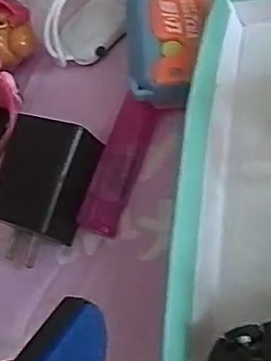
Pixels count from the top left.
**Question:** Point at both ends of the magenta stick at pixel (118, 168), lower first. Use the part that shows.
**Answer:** (94, 235) and (144, 100)

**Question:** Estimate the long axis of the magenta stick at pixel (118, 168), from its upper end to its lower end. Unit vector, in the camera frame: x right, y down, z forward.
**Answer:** [-0.32, 0.89, -0.32]

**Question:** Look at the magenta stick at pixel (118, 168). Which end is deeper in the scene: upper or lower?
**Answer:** The upper end

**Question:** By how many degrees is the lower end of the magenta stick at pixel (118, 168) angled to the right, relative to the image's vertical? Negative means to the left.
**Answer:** -20

